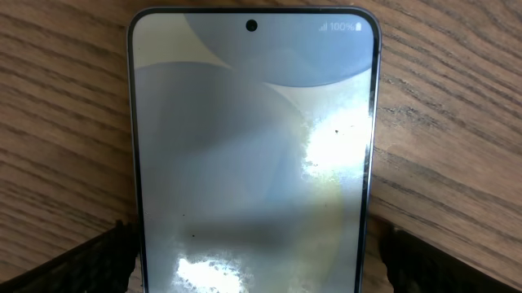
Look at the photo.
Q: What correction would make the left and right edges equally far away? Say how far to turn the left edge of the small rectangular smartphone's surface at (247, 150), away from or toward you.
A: turn it 4 deg toward me
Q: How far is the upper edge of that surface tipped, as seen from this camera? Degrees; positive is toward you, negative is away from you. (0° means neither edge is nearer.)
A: 11
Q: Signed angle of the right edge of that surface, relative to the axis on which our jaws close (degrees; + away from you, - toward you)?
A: -1
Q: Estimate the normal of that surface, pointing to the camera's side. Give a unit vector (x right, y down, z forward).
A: (-0.01, 0.17, -0.99)
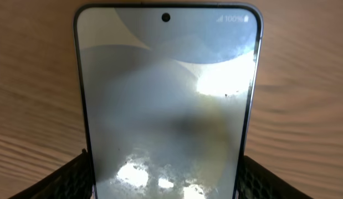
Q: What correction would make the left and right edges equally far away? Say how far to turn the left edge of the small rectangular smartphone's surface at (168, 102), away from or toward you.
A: turn it 2 deg toward me
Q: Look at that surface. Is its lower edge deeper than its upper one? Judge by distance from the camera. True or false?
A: true
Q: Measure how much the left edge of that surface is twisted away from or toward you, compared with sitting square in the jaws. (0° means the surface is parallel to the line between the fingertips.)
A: 2 deg away
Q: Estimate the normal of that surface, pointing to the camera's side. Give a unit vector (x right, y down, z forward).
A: (-0.02, 0.31, -0.95)
